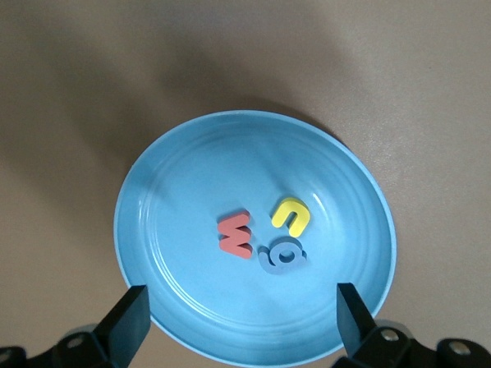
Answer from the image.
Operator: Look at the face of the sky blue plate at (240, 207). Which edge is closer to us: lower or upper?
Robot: upper
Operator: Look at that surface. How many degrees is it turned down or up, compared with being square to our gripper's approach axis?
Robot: 8° down
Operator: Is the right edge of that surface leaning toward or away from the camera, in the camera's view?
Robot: toward
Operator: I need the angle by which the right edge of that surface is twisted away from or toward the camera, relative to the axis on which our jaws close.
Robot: 8° toward
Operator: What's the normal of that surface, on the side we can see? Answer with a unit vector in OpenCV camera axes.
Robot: [-0.18, 0.29, -0.94]
